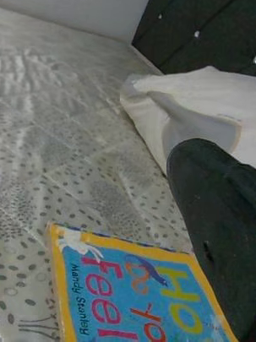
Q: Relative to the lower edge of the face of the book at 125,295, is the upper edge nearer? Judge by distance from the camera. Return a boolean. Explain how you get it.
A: Normal (right, down, forward): [0.43, -0.79, -0.42]
Result: false
